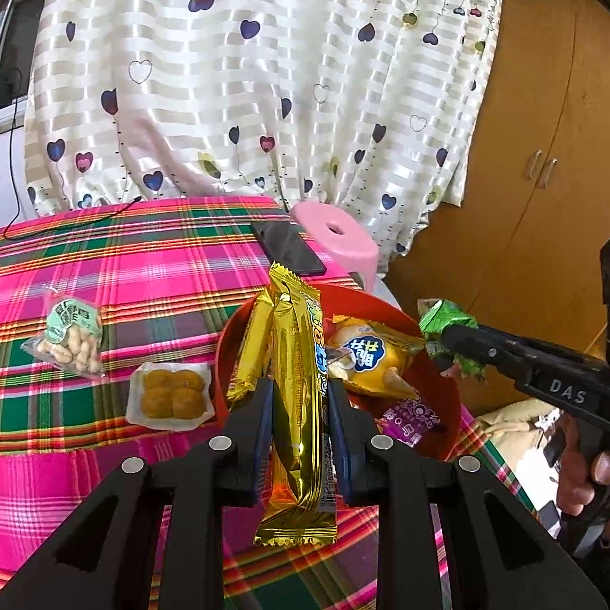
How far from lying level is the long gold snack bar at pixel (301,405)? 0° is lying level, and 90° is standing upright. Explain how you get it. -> Ends: lower (305,545); upper (295,263)
Axis, upper to lower (right, down, forward): x=0.04, y=0.78, z=-0.63
Up: x=0.24, y=-0.76, z=-0.61
Result: 11 deg
